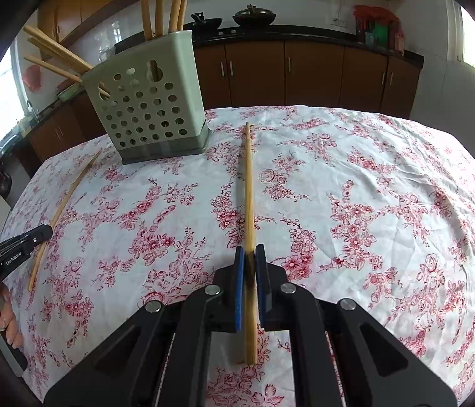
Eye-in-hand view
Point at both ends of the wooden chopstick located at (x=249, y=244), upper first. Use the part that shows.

(x=248, y=121) and (x=251, y=364)

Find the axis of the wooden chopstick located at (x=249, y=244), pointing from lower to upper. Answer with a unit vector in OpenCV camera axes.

[0.03, -0.76, 0.65]

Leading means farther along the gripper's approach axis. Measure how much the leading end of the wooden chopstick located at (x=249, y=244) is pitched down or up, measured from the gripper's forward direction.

35 degrees up.

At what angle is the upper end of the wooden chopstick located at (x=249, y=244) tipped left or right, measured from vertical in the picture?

1 degree left.

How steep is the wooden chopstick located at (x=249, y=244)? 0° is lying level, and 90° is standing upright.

0 degrees.

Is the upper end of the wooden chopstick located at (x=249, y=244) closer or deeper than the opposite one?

Deeper.

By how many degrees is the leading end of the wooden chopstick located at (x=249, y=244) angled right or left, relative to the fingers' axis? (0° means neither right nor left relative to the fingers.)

1 degree left.

